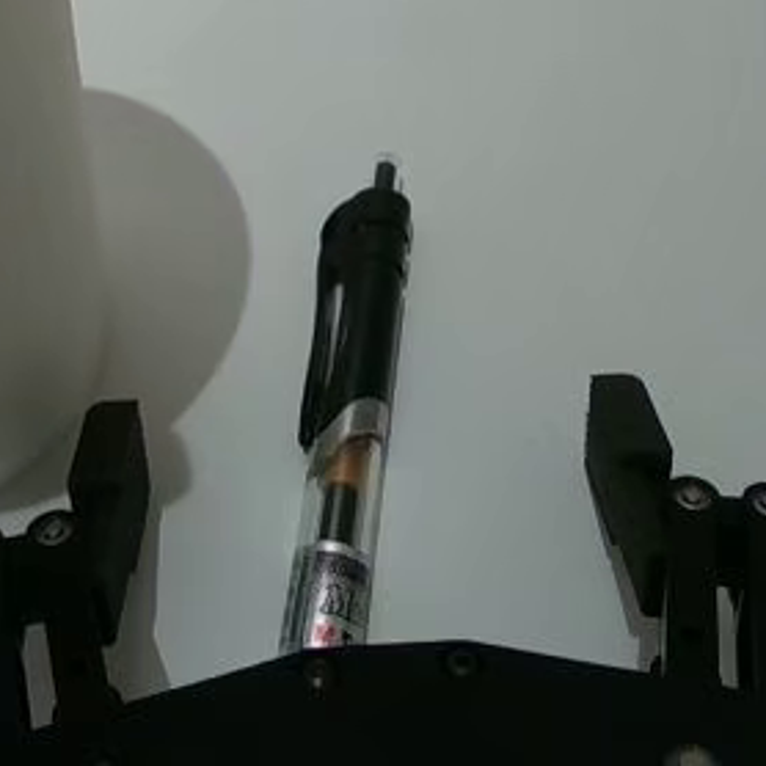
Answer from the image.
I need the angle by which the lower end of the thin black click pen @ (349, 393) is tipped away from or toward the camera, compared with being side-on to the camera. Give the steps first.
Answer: Ends: lower (324, 657); upper (371, 156)
Axis, upper to lower (right, down, forward): [-0.07, 0.91, -0.42]
Result: toward by 25 deg
